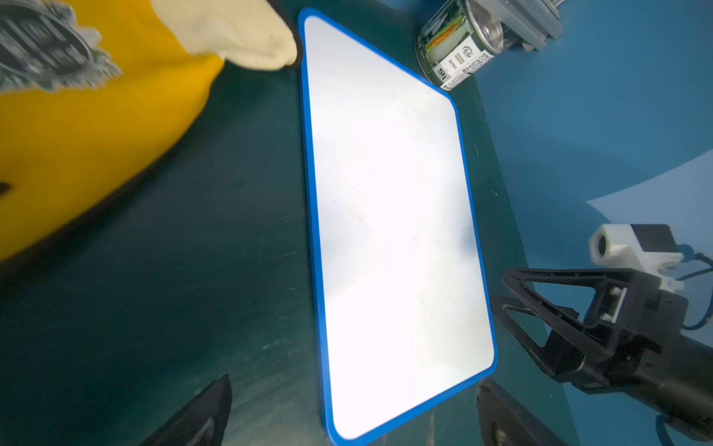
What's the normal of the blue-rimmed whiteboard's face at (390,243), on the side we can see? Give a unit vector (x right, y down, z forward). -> x=0.58, y=-0.22, z=-0.79
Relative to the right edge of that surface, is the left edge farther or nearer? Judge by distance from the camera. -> Nearer
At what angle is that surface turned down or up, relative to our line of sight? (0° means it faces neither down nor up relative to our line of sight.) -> Up by 13°
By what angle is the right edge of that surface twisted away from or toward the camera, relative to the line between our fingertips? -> Away by 35°
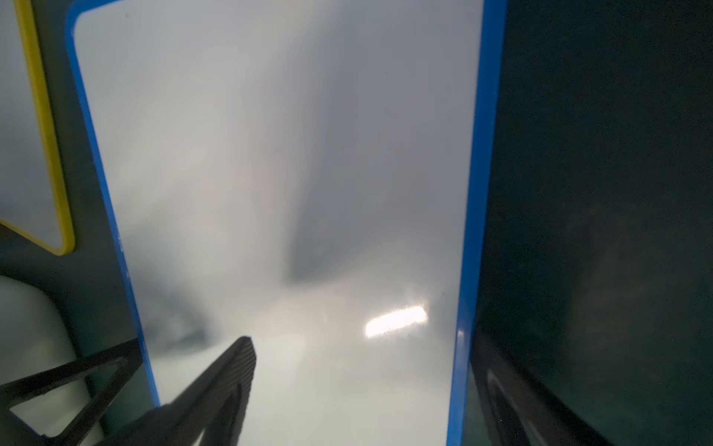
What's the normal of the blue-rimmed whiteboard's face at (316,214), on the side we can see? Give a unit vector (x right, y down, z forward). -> x=-0.31, y=0.28, z=-0.91
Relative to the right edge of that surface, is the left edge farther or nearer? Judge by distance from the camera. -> Farther
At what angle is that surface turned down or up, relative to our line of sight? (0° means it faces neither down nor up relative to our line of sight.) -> Down by 16°
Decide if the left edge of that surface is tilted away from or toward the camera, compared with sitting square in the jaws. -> Away
